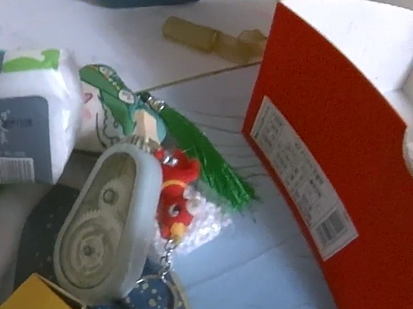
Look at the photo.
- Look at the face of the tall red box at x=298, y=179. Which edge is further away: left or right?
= the left edge
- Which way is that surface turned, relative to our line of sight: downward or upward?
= downward
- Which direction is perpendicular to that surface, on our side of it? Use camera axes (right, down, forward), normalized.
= [-0.84, 0.28, -0.46]
